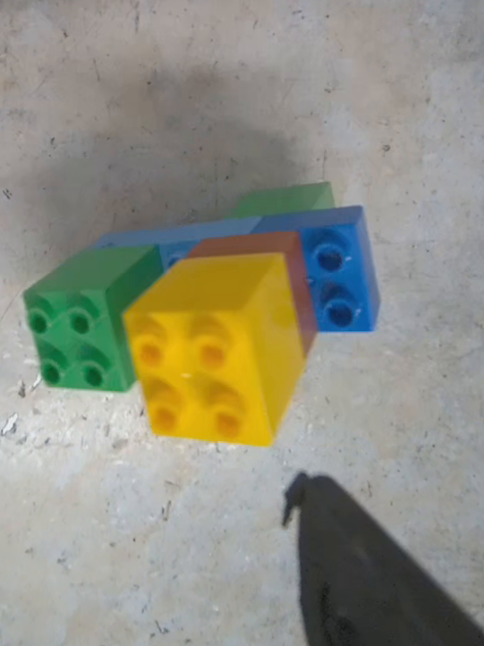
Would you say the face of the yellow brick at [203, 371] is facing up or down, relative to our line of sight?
Down.
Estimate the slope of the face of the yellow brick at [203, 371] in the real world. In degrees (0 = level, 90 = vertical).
33°.
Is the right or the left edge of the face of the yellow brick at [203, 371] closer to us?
Right.
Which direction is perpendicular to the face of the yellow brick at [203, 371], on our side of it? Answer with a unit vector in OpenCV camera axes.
(-0.16, 0.45, -0.88)
